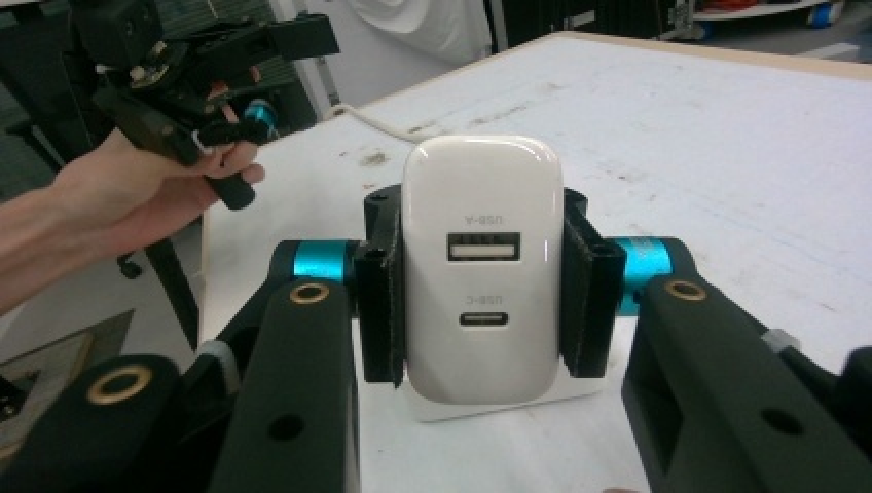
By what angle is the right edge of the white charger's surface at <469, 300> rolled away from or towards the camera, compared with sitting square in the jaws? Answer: 4° towards
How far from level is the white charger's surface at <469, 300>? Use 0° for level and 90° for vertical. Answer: 61°
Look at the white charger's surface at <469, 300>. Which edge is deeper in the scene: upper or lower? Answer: lower
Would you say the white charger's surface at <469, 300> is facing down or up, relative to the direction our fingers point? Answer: up
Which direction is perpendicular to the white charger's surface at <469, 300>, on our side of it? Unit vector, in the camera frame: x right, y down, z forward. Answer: x=-0.07, y=0.13, z=-0.99
